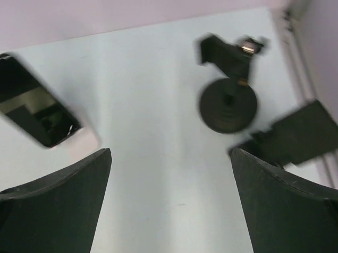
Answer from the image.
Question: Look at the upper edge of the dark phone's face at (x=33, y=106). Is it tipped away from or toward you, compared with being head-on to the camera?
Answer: Toward

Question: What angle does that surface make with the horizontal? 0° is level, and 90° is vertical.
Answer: 57 degrees

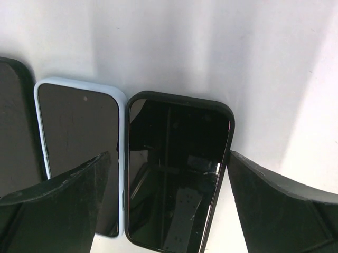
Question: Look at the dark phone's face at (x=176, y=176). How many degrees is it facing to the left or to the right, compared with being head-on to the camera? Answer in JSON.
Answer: {"direction": "left", "degrees": 11}

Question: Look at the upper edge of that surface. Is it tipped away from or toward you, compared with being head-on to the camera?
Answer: Toward

